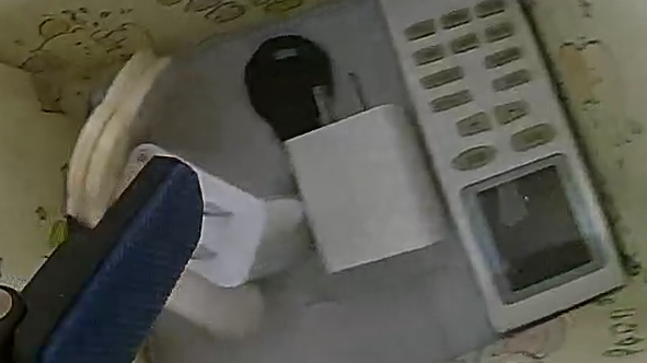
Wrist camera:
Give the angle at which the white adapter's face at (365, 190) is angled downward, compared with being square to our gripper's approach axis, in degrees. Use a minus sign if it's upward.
-27
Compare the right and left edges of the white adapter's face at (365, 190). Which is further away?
The left edge
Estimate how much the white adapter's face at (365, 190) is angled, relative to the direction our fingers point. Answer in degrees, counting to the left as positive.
13
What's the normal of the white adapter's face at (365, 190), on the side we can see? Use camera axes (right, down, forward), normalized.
[-0.40, 0.09, -0.91]
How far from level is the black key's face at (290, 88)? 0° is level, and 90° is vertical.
5°
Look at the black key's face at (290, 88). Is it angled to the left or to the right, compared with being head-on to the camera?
To the left
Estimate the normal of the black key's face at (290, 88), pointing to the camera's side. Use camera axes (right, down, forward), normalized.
[-0.16, 0.04, -0.99]
